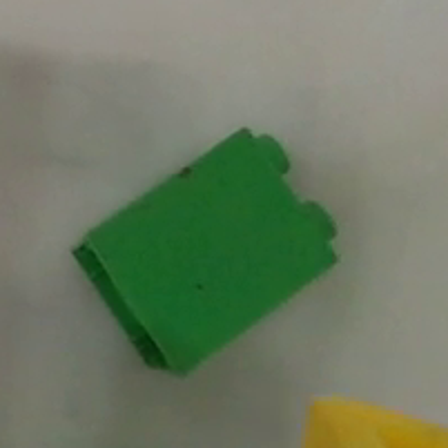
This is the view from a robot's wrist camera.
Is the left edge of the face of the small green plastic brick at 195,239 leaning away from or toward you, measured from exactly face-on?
toward me
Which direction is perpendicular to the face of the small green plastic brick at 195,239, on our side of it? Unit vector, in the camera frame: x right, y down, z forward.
x=0.26, y=-0.08, z=-0.96
